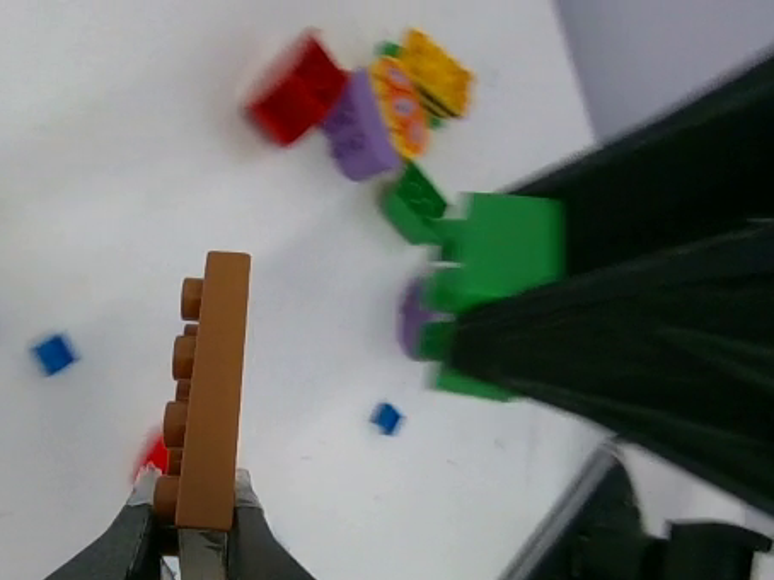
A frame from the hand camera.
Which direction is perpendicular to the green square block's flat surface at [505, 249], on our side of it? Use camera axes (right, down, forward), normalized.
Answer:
(0.10, -0.68, -0.73)
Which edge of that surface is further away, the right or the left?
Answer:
right
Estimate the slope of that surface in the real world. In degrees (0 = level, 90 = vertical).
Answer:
49 degrees
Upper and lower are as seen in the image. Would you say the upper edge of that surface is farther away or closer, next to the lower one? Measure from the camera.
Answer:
farther away
